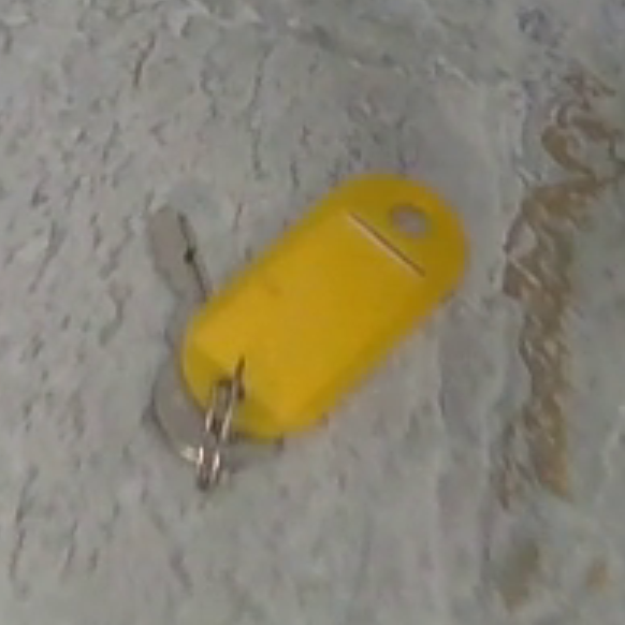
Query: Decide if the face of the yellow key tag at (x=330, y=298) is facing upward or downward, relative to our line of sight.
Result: Up
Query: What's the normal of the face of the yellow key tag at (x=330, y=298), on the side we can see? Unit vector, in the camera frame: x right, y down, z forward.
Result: (0.22, -0.51, -0.83)
